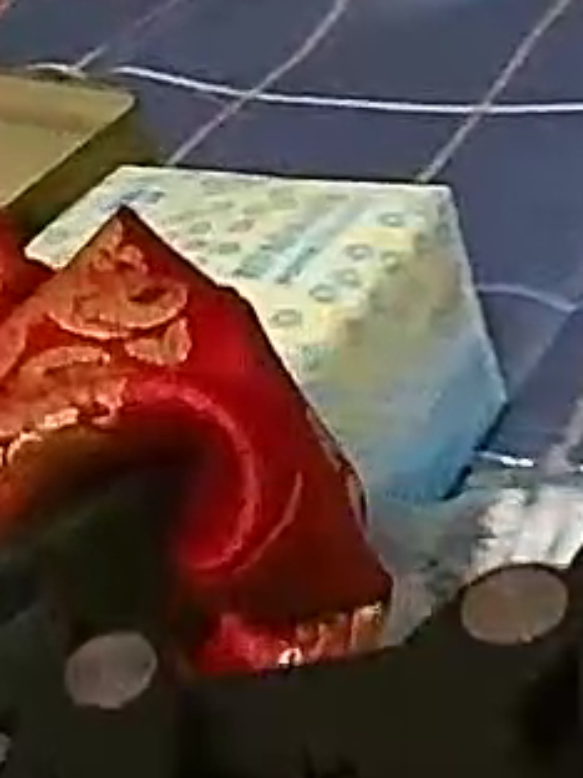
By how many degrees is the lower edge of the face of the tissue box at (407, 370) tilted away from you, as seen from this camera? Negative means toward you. 7
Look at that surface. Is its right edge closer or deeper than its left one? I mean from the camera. deeper
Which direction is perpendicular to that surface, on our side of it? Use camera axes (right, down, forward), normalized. [0.80, 0.08, -0.59]
